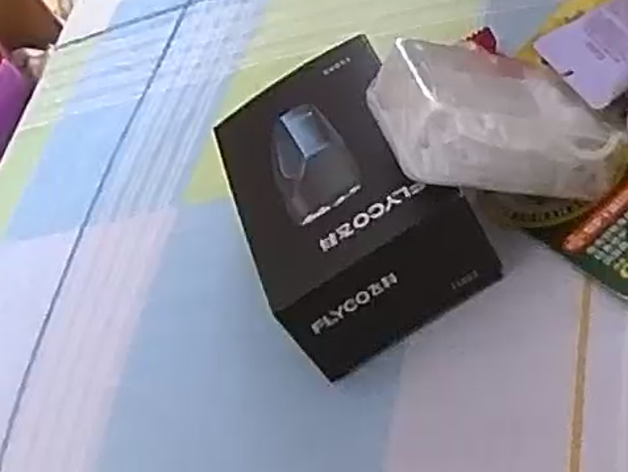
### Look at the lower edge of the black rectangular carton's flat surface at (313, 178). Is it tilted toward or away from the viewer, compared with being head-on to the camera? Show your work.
Normal (right, down, forward): [-0.47, -0.60, -0.64]
Result: toward the viewer

